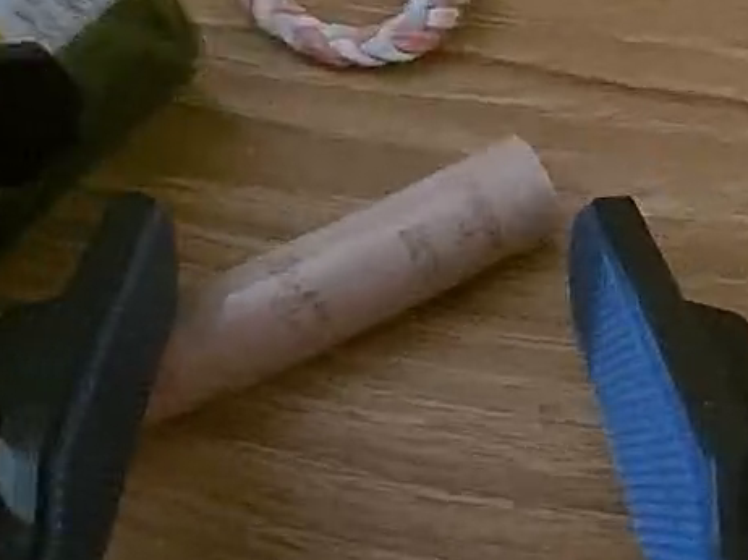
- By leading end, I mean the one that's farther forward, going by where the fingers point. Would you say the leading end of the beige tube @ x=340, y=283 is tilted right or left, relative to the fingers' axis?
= Right.
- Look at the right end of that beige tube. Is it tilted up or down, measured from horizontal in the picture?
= Up.
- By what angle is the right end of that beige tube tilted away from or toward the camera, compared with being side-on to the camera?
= Away by 5°.
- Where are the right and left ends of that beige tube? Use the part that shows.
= x=546, y=173 and x=131, y=384
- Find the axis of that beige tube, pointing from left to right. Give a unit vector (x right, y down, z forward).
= x=0.88, y=-0.46, z=0.11
